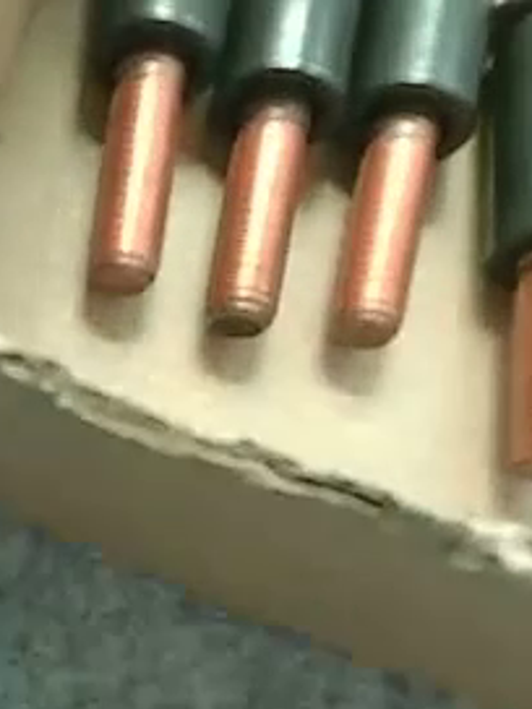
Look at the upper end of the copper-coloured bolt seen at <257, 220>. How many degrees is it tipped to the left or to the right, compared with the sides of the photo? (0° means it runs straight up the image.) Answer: To the right by 11°.
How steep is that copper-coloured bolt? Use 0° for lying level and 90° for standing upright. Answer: 5°.
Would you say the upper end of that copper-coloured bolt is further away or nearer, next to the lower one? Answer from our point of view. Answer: Further away.
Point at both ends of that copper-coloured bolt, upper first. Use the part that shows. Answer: <281, 98> and <234, 335>
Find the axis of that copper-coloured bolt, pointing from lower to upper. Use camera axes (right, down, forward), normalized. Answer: (0.15, -0.91, 0.39)
